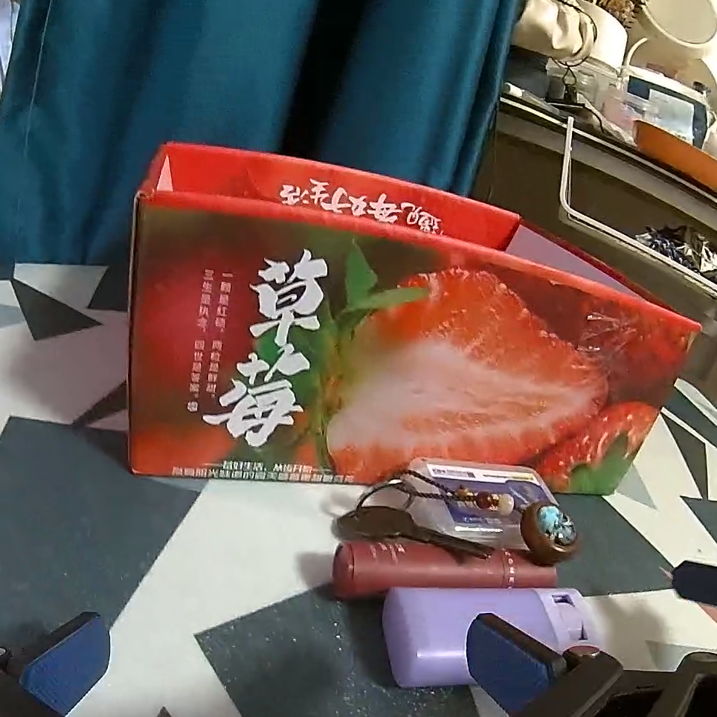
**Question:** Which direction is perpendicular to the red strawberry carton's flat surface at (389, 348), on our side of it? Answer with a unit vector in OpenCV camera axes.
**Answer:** [0.26, 0.45, -0.85]

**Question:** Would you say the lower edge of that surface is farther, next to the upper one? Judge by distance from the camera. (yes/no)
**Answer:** Yes.

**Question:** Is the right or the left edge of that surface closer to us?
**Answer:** The left edge.

